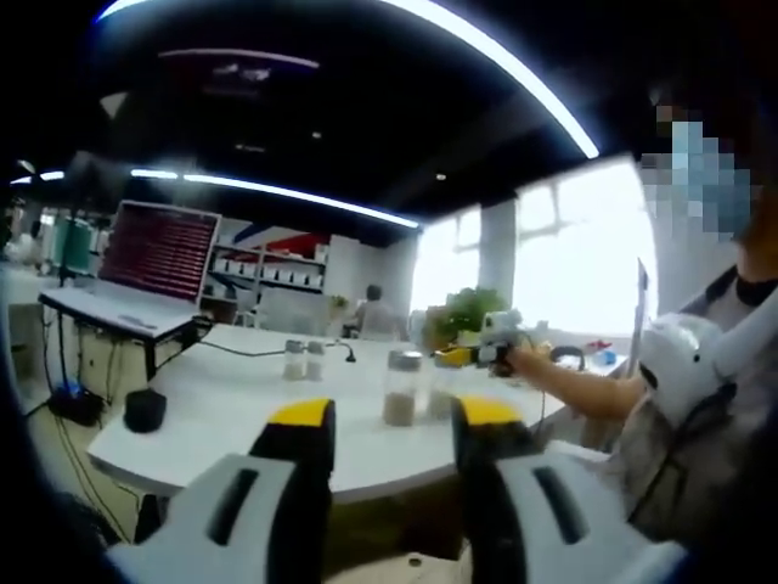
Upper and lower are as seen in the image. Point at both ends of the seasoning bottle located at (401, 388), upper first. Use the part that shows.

(404, 350) and (397, 425)

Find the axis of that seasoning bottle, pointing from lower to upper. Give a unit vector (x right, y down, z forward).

[0.08, -0.99, 0.07]

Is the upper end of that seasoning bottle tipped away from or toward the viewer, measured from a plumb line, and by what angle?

0 deg

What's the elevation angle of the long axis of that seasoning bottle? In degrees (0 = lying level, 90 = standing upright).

88 deg

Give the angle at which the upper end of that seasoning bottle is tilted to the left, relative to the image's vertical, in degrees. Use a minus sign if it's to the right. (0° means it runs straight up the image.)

-5

